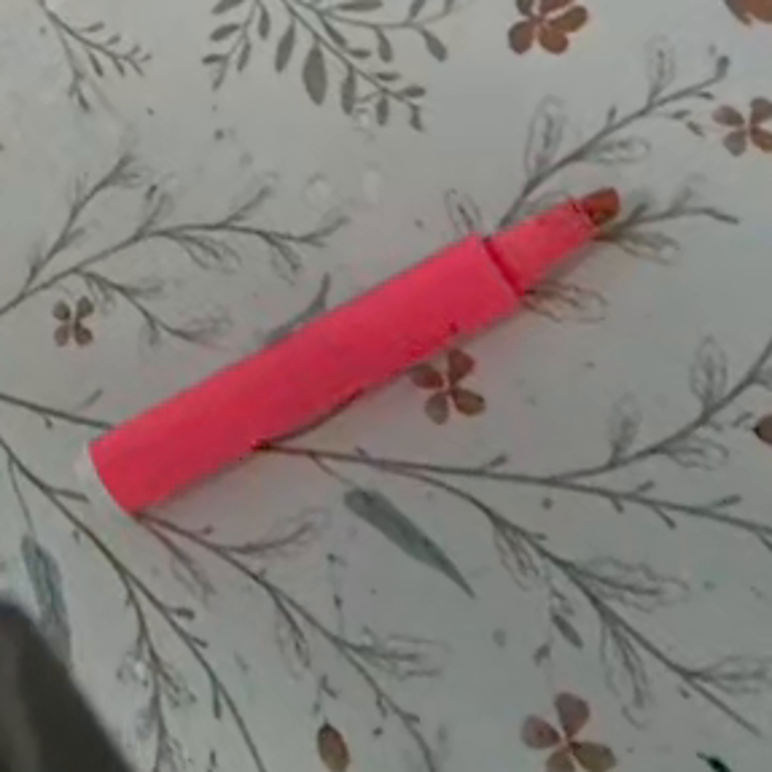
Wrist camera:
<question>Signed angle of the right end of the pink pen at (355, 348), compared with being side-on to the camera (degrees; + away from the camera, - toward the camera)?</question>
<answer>-9</answer>
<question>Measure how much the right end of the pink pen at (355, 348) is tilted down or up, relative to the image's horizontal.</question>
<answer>Up by 29°</answer>
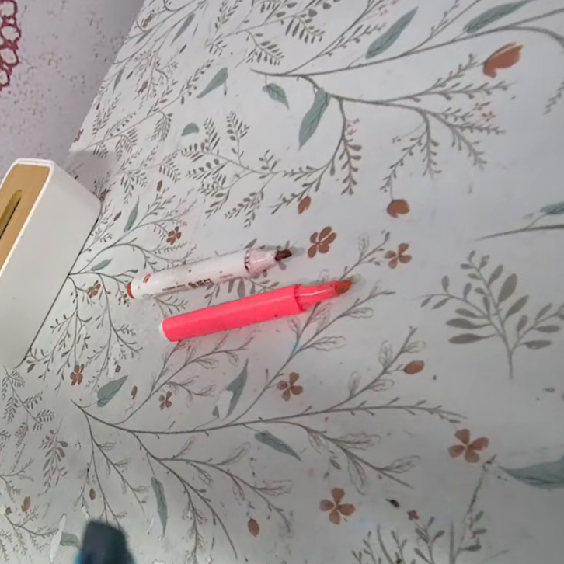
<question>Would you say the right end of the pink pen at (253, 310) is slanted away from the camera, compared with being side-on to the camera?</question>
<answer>Nope</answer>
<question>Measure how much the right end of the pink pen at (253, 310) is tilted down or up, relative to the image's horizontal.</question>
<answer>Up by 14°</answer>
